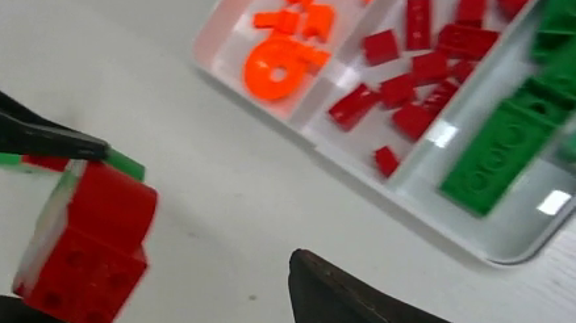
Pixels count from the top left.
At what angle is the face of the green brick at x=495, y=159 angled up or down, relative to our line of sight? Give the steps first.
Normal (right, down, forward): [-0.57, 0.12, -0.81]
Result: 7° down
